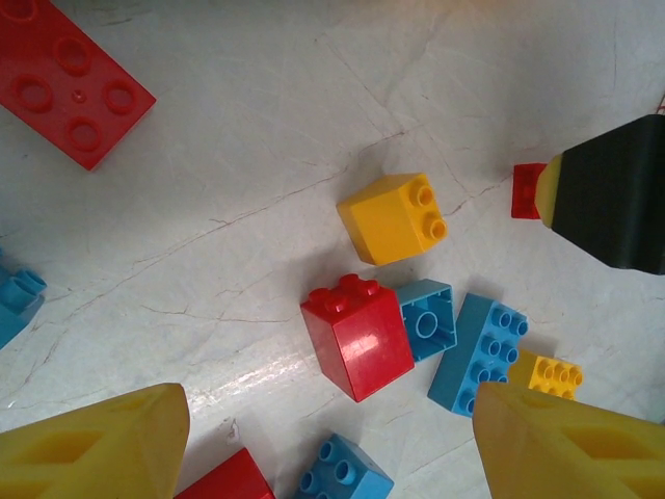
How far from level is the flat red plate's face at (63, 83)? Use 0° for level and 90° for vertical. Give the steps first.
Normal (right, down, forward): x=0.49, y=0.14, z=-0.86
Up: x=0.47, y=0.11, z=-0.88
Result: 2°
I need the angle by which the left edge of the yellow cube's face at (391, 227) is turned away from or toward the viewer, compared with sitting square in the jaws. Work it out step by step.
Normal (right, down, forward): x=-0.27, y=0.44, z=-0.85
Line between the fingertips: x=1.00, y=-0.01, z=0.01
Result: 17° away
